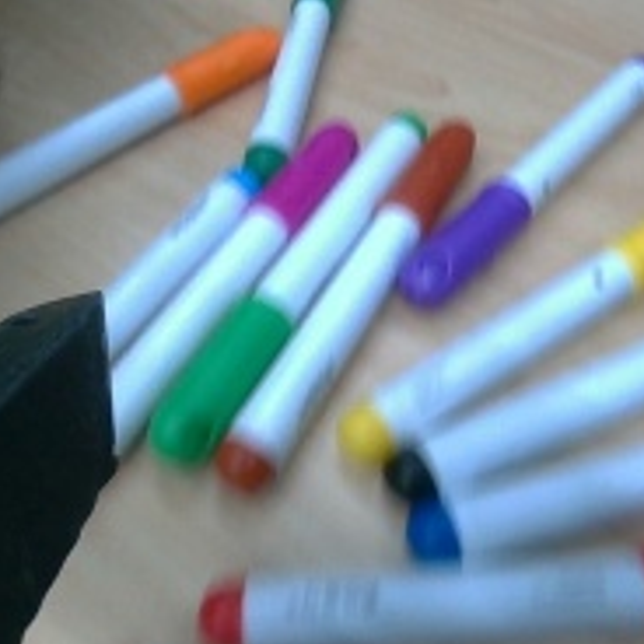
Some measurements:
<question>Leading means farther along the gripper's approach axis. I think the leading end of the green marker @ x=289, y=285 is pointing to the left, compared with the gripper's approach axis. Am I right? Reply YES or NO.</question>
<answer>NO</answer>
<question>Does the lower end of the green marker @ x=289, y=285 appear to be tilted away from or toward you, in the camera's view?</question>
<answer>Toward.</answer>
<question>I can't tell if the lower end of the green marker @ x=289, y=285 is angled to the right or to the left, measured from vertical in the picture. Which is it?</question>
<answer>Left.</answer>
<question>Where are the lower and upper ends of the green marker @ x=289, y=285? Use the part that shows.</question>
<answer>x=163, y=457 and x=415, y=115</answer>
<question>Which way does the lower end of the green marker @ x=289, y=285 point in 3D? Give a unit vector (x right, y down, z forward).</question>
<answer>(-0.48, 0.71, -0.52)</answer>
